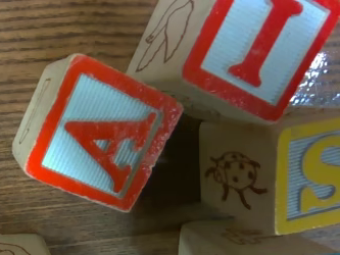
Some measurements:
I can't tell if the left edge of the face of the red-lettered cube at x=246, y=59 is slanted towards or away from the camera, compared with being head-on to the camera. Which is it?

Towards

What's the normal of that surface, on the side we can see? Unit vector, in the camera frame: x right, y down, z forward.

(0.51, 0.10, -0.86)

